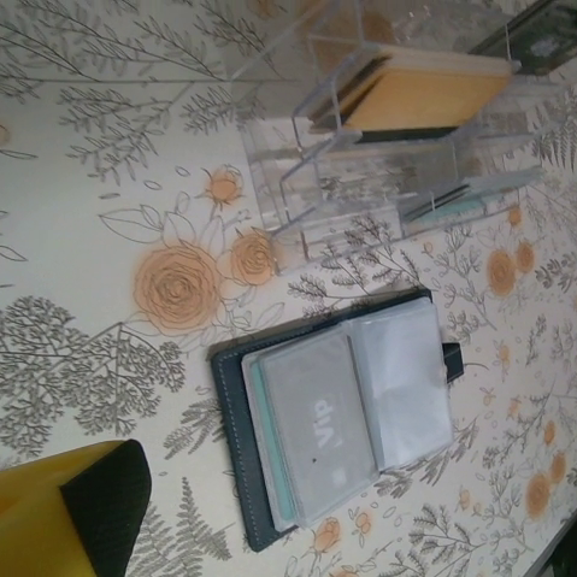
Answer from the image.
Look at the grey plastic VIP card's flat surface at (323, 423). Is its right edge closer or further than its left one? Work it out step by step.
Normal (right, down, forward): x=0.51, y=-0.02, z=-0.86
Result: Further.
